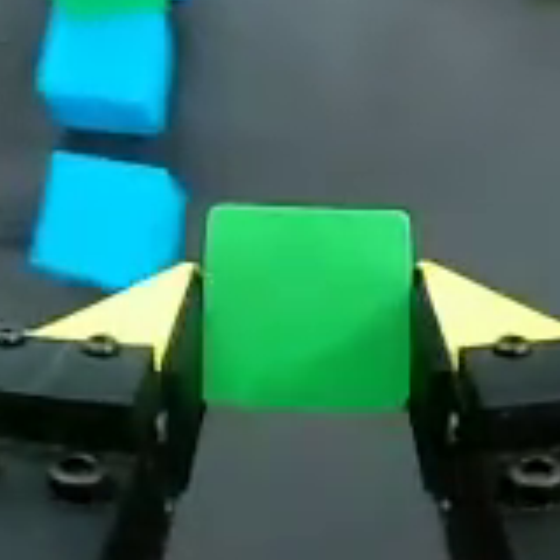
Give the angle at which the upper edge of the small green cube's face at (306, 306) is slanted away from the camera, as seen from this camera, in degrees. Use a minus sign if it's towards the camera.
6
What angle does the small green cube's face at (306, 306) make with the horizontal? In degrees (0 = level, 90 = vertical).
3 degrees
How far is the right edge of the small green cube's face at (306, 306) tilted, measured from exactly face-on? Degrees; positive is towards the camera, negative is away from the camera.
1
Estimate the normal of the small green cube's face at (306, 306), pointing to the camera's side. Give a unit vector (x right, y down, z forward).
[-0.06, -0.14, -0.99]
